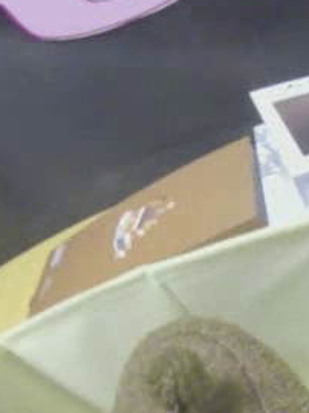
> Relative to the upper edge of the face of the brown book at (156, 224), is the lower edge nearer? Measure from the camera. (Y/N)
Y
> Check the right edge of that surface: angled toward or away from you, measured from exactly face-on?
Toward
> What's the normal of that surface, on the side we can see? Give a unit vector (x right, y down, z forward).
x=-0.64, y=-0.67, z=-0.37
